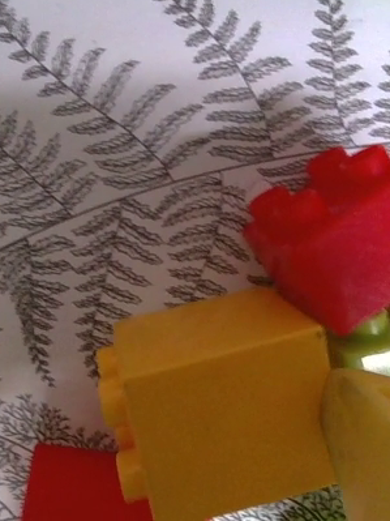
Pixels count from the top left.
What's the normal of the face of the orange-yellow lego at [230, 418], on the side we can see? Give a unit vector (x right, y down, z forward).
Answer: (0.20, 0.19, -0.96)
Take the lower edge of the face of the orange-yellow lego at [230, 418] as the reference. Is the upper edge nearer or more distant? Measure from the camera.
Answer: nearer
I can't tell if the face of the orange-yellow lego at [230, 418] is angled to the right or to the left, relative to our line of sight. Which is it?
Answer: right
